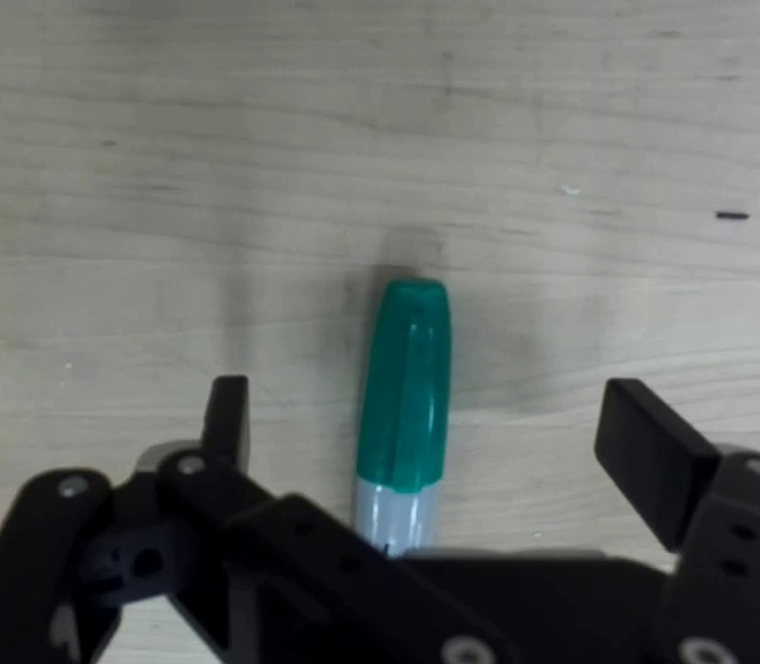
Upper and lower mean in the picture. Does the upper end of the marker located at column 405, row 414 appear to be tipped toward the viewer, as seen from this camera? yes
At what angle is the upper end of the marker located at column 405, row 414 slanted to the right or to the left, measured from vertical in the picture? right by 5 deg
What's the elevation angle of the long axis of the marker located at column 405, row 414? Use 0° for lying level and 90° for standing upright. 2 deg
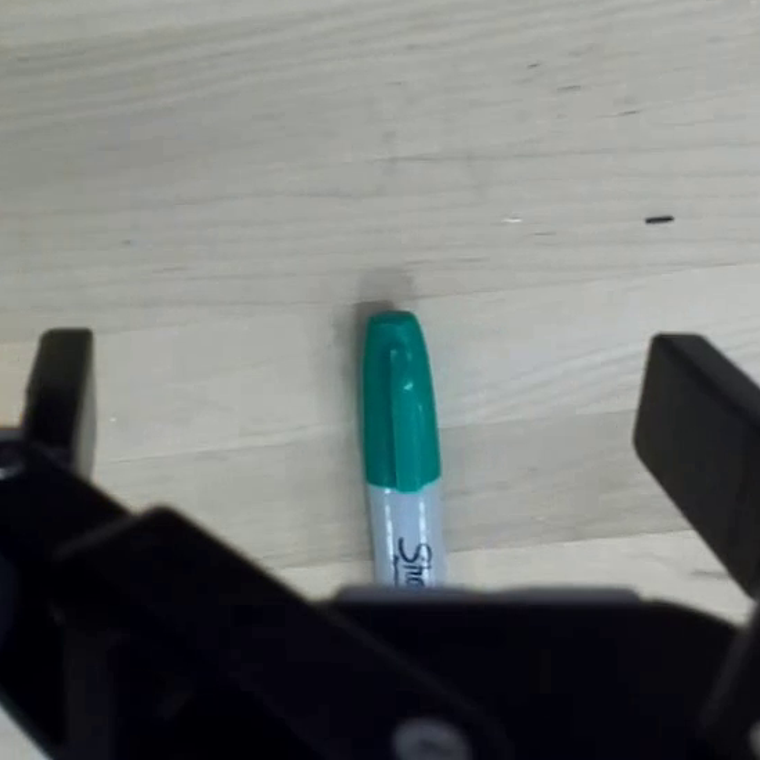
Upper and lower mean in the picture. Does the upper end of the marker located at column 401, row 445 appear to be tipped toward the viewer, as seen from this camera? yes
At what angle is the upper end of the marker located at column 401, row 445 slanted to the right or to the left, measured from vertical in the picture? left by 4 deg
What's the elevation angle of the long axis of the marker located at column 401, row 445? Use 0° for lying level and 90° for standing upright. 1 deg
